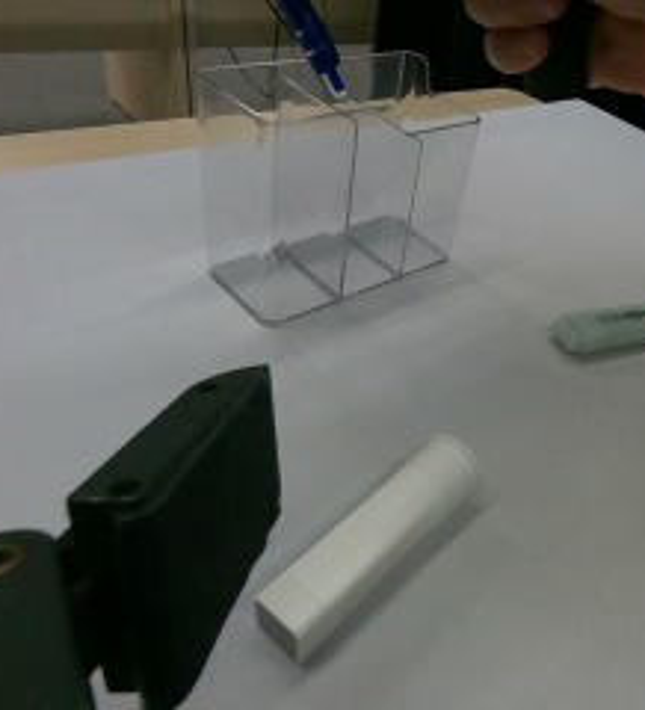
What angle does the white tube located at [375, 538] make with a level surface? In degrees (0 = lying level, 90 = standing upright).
2 degrees
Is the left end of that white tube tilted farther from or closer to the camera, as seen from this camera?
closer to the camera
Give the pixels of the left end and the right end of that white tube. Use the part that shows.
[269, 634] and [470, 452]
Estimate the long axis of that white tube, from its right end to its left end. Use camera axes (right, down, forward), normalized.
[-0.74, 0.45, -0.51]
